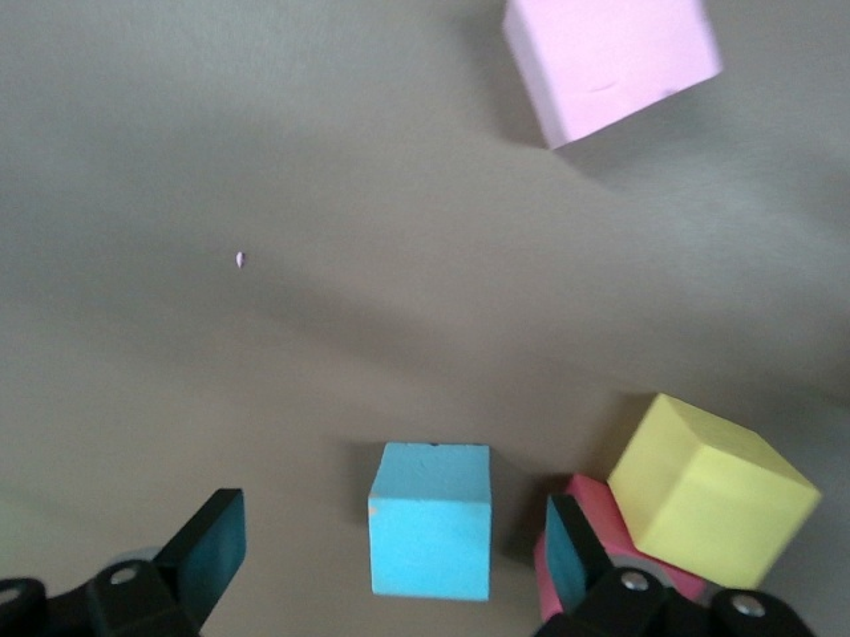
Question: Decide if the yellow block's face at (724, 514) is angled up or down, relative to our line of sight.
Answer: Down.

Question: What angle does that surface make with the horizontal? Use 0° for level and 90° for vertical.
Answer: 2°.

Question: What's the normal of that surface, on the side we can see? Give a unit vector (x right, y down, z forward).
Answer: (-0.09, 0.21, -0.97)

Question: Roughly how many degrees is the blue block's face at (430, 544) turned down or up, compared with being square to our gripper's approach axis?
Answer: Down by 9°.

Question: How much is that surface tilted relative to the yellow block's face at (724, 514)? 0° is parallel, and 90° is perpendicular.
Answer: 1°.

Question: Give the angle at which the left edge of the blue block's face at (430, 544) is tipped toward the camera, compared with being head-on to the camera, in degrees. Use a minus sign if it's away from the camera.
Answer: -6

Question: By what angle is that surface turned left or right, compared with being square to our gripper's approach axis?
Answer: Left by 5°.

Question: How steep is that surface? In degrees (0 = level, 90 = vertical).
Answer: 1°.

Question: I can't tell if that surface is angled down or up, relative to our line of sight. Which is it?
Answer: Down.

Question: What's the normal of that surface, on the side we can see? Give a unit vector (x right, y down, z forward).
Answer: (-0.09, 0.23, -0.97)

